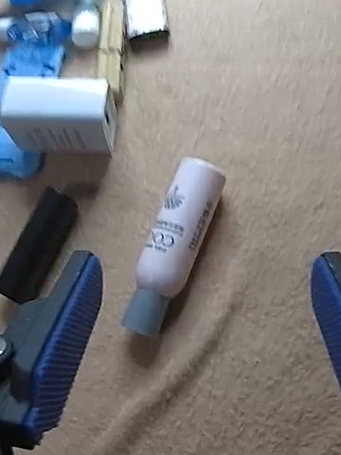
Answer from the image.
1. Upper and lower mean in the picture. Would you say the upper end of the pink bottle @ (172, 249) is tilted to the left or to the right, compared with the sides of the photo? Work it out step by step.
Ends: upper (207, 161); lower (137, 335)
Result: To the right
